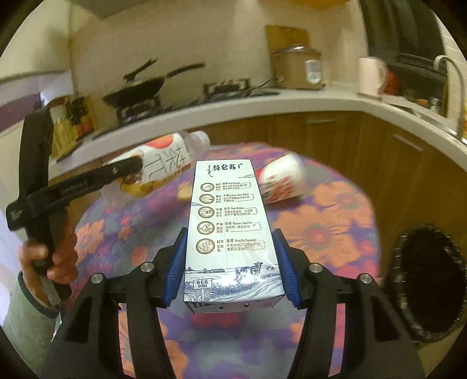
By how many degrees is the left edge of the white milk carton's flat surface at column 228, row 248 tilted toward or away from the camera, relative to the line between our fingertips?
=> 0°
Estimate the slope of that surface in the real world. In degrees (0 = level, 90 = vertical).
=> 10°
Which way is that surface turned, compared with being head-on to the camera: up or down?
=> up
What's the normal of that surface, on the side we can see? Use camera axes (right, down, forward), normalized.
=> (0.01, -0.76, -0.65)
